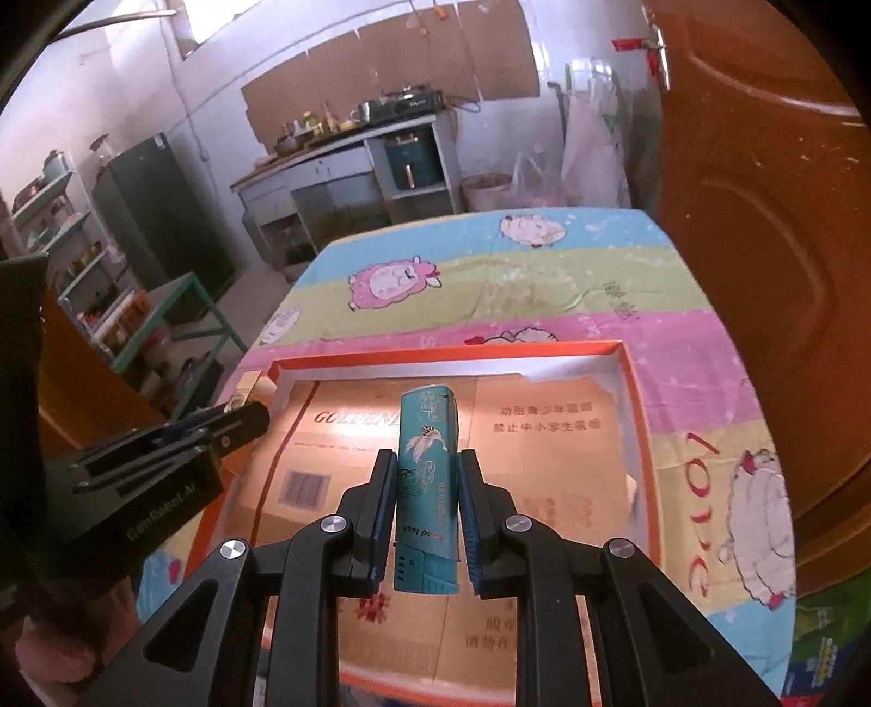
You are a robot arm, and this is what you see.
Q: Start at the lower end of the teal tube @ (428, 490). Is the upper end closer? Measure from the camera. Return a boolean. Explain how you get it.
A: Ends: upper (430, 385); lower (425, 594)
Axis, lower to upper (right, down, forward): x=0.01, y=-0.74, z=0.67
Result: False
